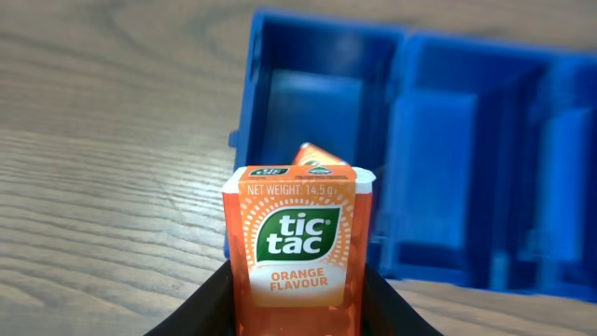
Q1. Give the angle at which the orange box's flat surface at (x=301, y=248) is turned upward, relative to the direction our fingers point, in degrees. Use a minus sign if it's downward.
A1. 15

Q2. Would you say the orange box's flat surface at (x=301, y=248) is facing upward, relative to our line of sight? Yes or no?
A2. No

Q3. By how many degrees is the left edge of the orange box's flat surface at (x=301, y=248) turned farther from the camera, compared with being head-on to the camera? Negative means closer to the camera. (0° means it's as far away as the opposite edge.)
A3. -1

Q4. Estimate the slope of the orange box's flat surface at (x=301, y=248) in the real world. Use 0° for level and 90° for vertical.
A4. 15°

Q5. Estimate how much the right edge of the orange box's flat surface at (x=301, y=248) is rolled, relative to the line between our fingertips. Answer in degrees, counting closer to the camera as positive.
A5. -3

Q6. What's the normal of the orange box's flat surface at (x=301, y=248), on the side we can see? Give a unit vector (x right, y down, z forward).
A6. [0.00, 0.20, -0.98]

